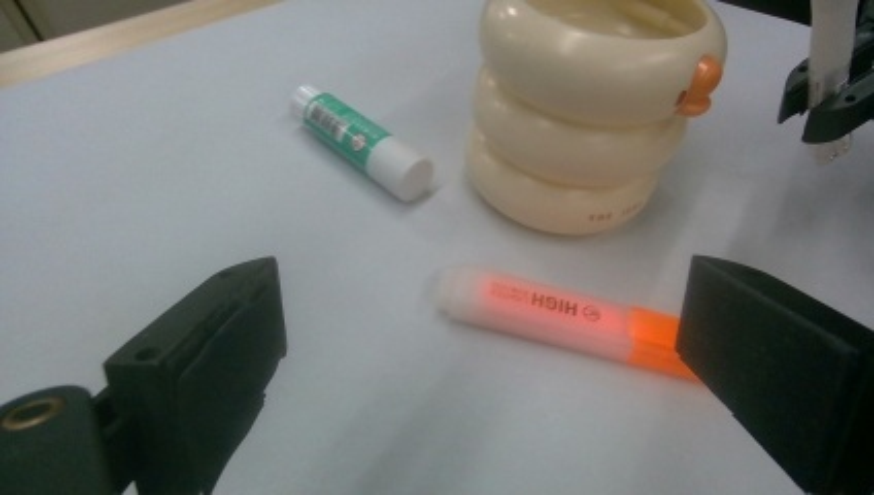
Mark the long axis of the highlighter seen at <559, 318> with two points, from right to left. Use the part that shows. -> <703, 357> and <437, 285>
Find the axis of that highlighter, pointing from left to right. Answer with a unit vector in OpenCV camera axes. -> [0.96, 0.25, -0.14]
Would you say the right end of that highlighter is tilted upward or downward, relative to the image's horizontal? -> Downward.
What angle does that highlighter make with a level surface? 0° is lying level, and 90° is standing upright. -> 0°.
